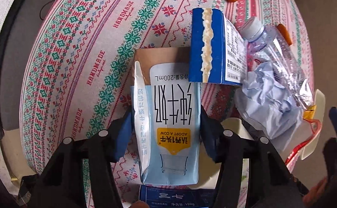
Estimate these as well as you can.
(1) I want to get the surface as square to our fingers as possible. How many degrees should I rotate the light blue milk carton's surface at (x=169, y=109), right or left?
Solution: Turn it 10 degrees right
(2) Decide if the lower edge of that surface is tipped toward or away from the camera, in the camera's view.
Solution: Away
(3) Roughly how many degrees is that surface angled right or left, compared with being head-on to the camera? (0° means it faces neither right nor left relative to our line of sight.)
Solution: 7 degrees left
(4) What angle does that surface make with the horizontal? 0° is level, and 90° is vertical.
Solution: 15 degrees
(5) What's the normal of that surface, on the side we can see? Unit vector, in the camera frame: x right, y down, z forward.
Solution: [-0.13, 0.12, -0.98]
